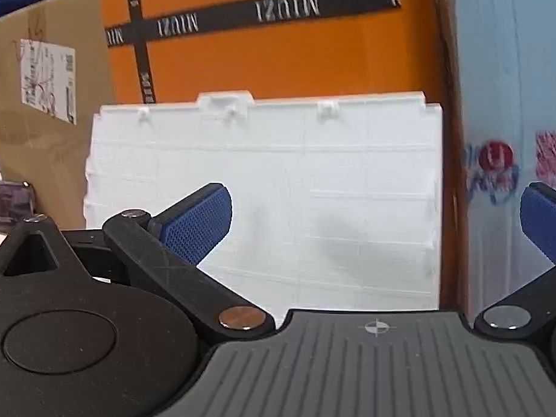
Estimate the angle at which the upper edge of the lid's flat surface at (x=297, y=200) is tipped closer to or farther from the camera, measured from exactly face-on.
0°
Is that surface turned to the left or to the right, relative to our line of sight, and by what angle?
Left by 28°
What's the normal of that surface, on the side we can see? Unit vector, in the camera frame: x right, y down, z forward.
(-0.51, 0.01, -0.86)
